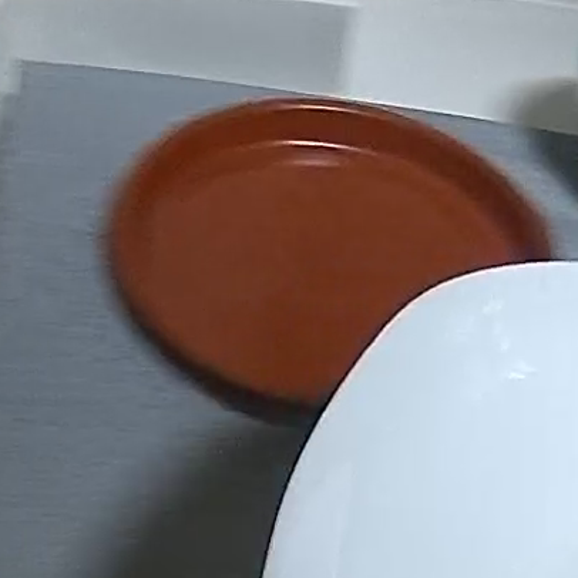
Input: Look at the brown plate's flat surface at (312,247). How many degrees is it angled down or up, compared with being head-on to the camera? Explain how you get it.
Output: Normal (right, down, forward): [0.13, -0.72, -0.69]
Result: 49 degrees up
